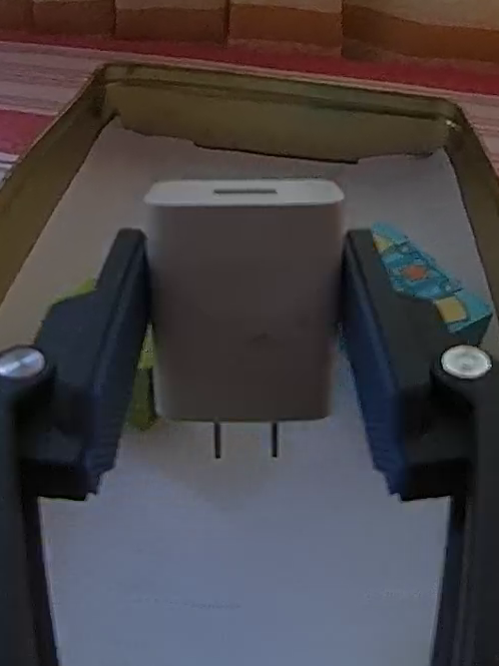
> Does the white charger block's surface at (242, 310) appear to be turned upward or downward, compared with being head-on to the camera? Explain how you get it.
Normal (right, down, forward): [0.00, 0.45, -0.89]
Result: downward
